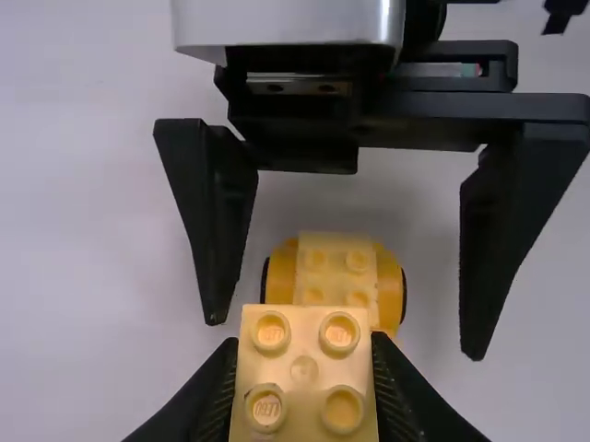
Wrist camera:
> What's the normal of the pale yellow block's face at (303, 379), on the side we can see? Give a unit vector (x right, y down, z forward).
[-0.02, -0.55, -0.83]
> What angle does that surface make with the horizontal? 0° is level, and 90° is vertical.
2°
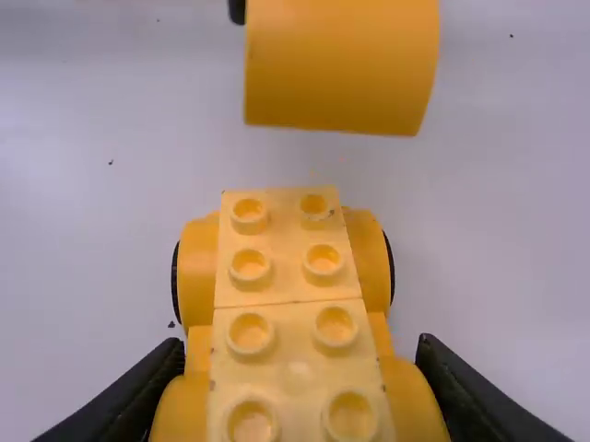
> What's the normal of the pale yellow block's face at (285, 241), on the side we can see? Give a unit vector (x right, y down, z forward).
[-0.01, -0.66, -0.75]
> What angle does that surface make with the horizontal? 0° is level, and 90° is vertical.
1°
